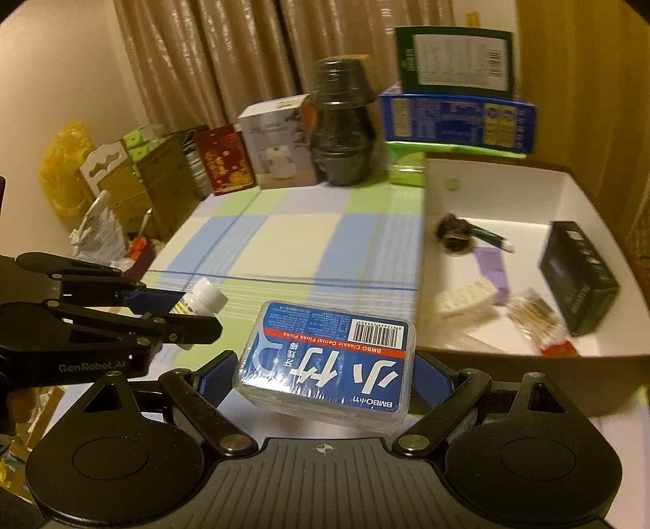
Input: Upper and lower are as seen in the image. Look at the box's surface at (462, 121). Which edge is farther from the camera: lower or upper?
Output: lower
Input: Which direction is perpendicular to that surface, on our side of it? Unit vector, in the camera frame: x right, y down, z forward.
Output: [-0.39, 0.66, -0.64]
